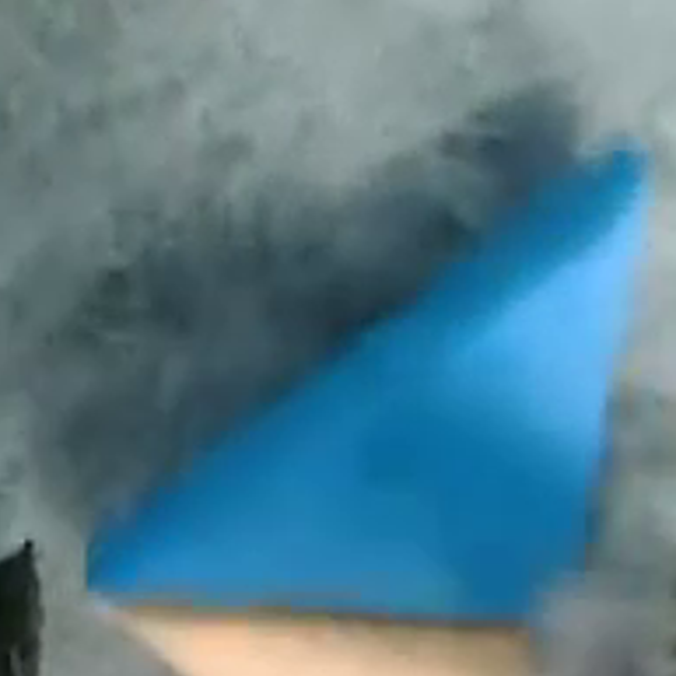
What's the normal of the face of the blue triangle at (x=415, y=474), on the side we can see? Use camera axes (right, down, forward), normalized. x=0.07, y=0.49, z=-0.87
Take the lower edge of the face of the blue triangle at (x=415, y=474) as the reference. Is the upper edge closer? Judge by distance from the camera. Yes
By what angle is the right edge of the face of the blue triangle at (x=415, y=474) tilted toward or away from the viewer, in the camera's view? Away from the viewer by 8 deg
